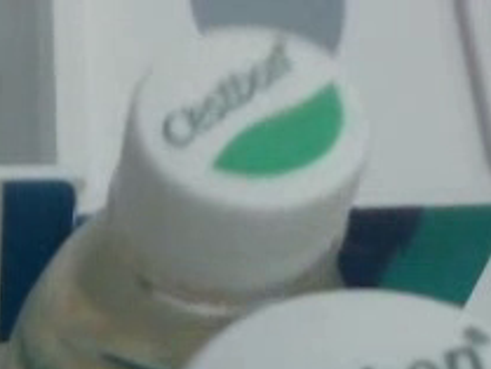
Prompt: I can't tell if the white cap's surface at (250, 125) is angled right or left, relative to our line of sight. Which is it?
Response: right

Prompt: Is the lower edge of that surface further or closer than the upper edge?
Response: closer

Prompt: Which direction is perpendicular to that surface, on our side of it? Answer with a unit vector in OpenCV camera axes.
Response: (0.16, -0.59, -0.79)

